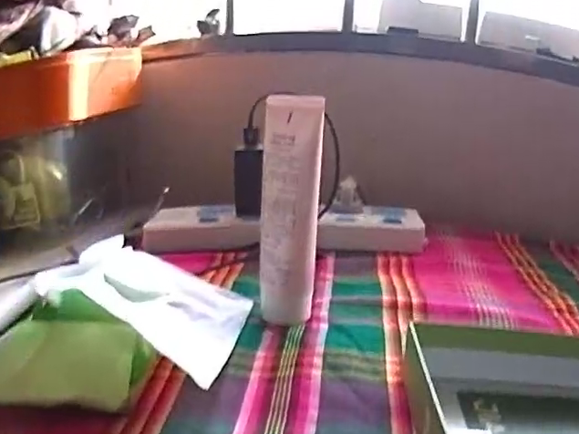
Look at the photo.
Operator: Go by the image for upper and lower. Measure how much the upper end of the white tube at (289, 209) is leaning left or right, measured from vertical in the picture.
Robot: right by 3 degrees
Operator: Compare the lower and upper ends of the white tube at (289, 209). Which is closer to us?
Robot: upper
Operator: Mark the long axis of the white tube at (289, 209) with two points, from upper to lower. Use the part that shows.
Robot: (296, 95) and (285, 325)
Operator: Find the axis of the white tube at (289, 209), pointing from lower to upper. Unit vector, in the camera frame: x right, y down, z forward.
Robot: [0.03, -0.98, -0.19]
